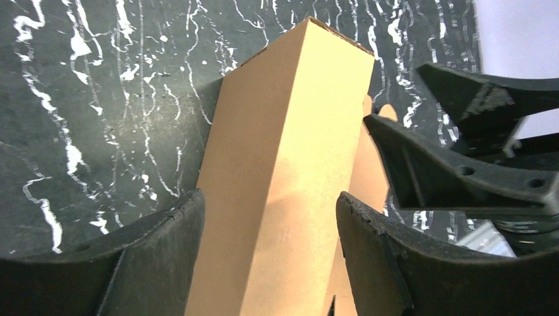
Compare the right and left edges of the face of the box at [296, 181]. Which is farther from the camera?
The right edge

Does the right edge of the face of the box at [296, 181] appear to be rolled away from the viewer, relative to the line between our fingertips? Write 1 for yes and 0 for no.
1

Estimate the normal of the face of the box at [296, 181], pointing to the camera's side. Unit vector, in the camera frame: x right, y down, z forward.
x=0.45, y=0.03, z=-0.89

